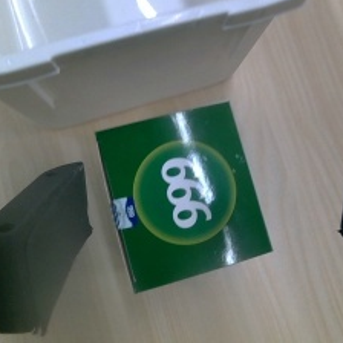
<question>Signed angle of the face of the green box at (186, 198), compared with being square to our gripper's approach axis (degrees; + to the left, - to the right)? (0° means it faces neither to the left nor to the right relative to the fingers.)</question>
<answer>-4</answer>
